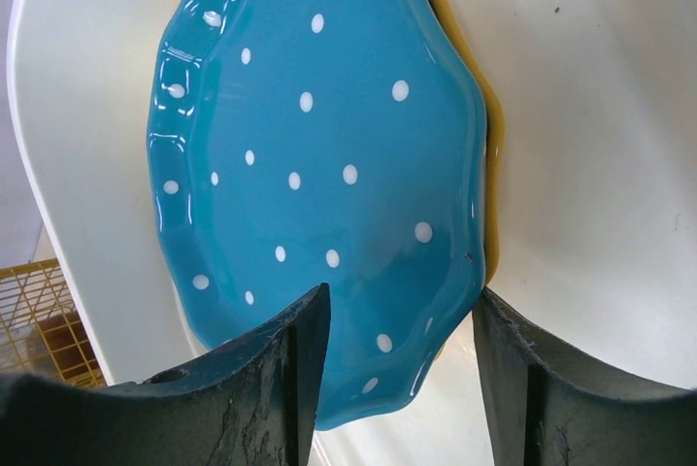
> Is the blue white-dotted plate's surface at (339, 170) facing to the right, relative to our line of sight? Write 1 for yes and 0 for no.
0
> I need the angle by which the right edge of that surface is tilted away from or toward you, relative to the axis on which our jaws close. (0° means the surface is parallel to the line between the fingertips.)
34 deg toward.
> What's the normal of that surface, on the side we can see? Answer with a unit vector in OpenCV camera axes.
x=-0.66, y=0.15, z=-0.73
